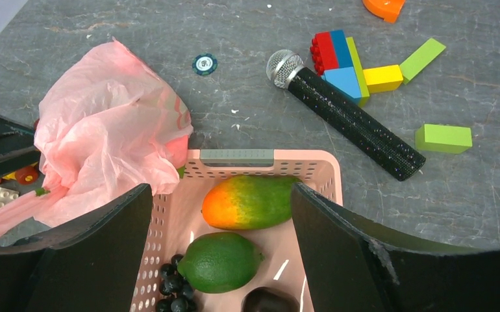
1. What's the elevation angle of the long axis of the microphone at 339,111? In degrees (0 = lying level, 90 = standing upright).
3 deg
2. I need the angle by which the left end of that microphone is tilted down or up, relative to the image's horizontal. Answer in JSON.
{"direction": "up", "degrees": 38}
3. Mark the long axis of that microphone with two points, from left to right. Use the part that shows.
270,57 and 416,172
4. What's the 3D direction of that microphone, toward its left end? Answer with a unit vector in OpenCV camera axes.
[-0.71, -0.67, 0.21]
